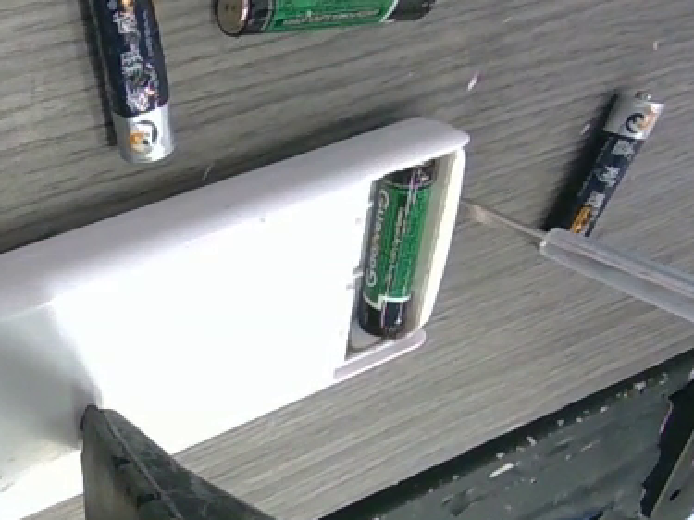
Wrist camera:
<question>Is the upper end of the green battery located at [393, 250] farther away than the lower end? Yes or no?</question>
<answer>no</answer>
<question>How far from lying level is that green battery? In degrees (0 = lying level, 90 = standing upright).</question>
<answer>1°</answer>
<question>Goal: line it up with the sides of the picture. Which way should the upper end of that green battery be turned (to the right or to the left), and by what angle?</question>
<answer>turn it left by 10°</answer>
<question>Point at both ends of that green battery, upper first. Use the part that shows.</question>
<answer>[409, 161] and [377, 336]</answer>
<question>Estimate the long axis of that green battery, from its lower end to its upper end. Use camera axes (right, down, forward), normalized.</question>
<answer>[0.10, -0.84, -0.53]</answer>
